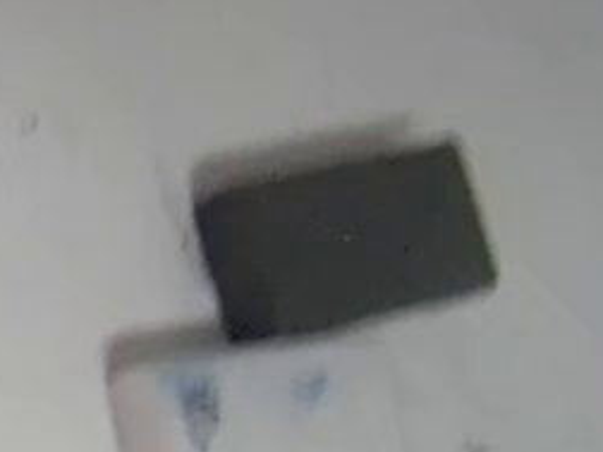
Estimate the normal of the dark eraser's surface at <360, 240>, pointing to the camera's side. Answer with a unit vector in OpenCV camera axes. [0.66, -0.33, -0.68]
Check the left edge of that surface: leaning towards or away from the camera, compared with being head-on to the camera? towards the camera
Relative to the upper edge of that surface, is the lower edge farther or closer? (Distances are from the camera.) closer
